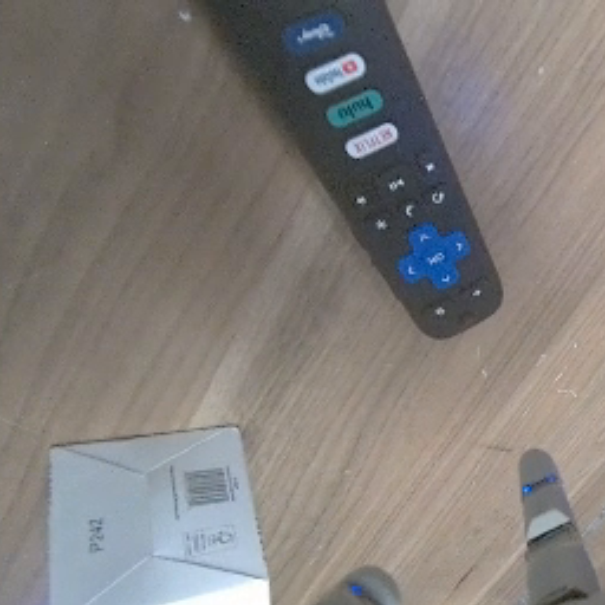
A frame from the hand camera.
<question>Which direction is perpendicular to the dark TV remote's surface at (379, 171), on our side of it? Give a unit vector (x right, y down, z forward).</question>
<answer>[0.16, 0.63, -0.76]</answer>
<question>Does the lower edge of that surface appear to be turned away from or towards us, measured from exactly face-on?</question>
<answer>away</answer>
